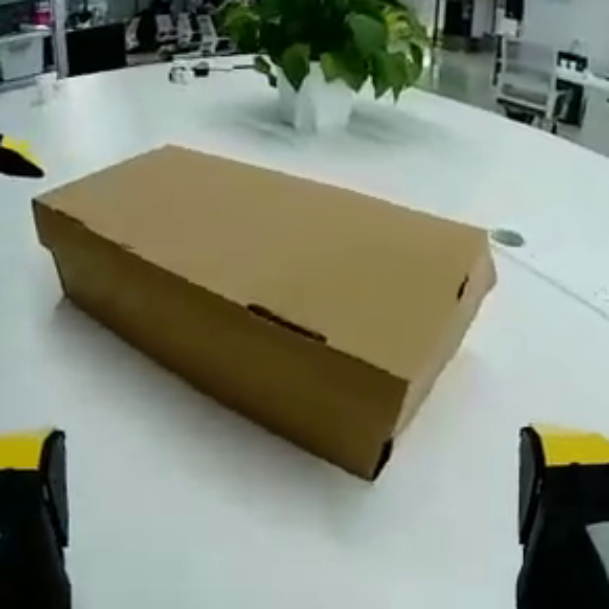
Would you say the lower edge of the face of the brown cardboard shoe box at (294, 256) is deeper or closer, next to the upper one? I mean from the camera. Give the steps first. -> Normal (right, down, forward): (0.04, -0.78, -0.62)
Result: Closer
